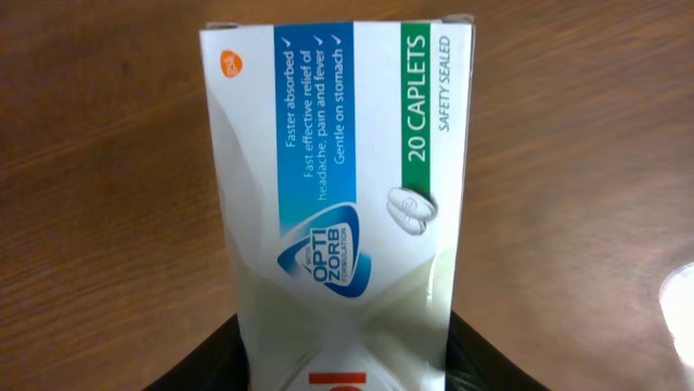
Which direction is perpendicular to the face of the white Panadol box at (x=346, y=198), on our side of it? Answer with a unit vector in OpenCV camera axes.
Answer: (-0.03, 0.16, -0.99)
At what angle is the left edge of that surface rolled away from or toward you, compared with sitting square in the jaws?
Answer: Away from me by 2 degrees.
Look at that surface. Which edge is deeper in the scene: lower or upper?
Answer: The lower edge.
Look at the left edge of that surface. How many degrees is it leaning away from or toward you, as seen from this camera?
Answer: Away from me by 2 degrees.
